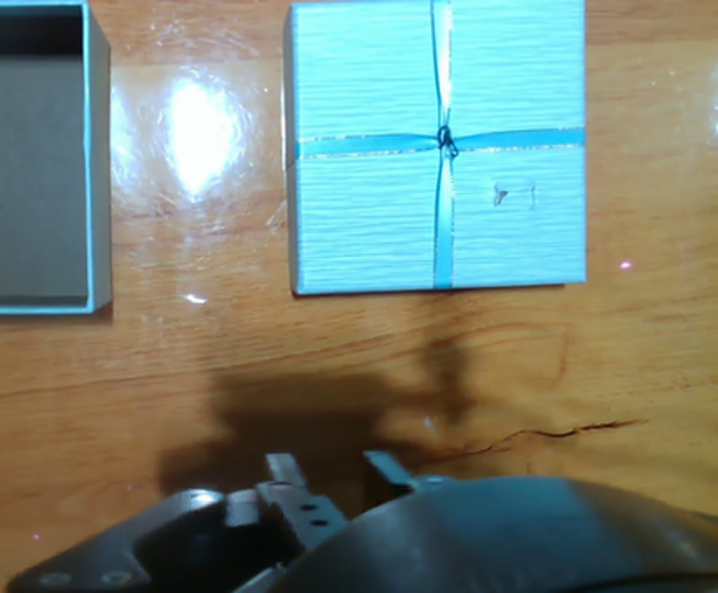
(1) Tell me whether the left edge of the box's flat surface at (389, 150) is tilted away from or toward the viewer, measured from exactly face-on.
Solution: toward
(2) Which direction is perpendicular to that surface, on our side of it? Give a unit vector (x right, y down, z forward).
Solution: x=0.19, y=0.09, z=-0.98
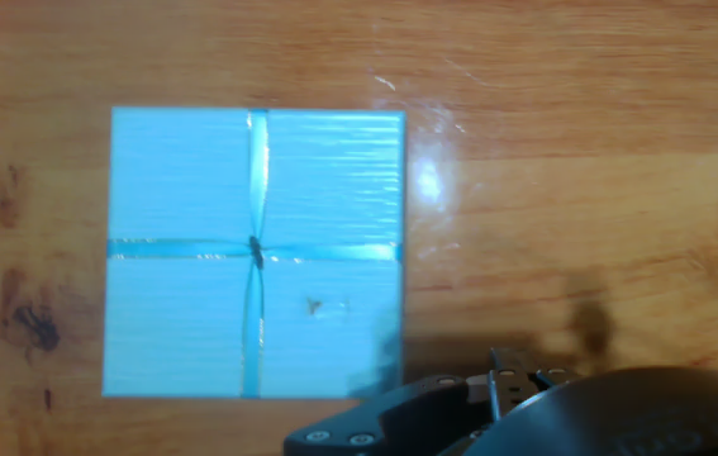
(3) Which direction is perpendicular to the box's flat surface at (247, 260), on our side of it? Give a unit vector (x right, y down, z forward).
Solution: x=-0.08, y=-0.03, z=-1.00
